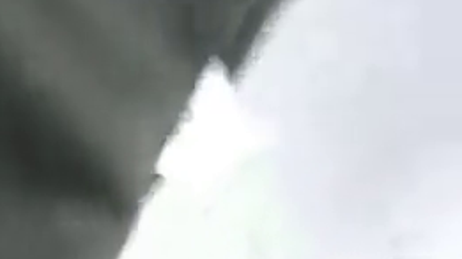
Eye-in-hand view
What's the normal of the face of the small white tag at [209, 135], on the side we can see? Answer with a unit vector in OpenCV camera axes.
[0.67, 0.39, -0.64]
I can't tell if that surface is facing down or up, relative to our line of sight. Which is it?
Down
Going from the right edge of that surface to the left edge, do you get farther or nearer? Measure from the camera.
Nearer
